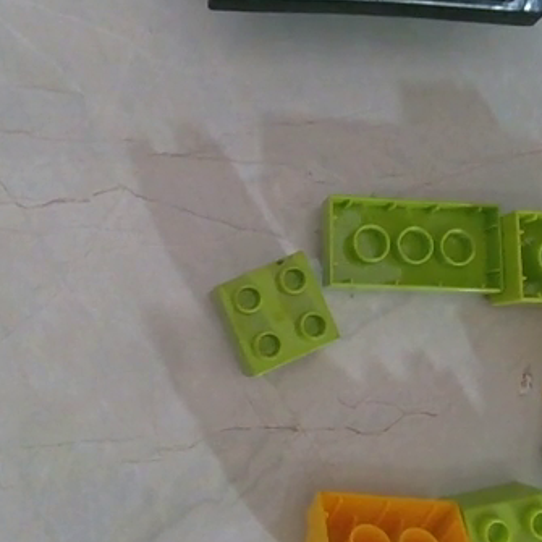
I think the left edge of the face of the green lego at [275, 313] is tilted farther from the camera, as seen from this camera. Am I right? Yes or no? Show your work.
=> Normal (right, down, forward): (0.15, -0.14, -0.98)
Result: No
